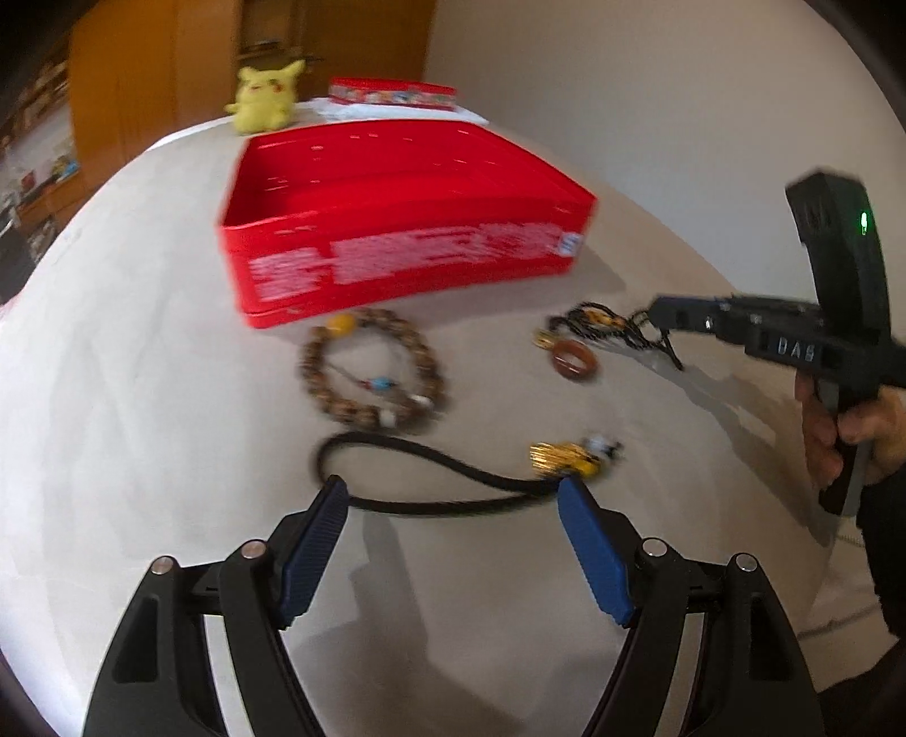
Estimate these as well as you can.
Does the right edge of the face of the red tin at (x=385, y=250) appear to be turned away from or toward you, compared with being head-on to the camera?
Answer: Away from me
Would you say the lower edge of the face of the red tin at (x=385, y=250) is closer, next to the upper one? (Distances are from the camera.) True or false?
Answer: False
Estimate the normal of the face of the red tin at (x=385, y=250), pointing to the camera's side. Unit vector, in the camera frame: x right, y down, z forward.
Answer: [0.42, 0.72, -0.55]
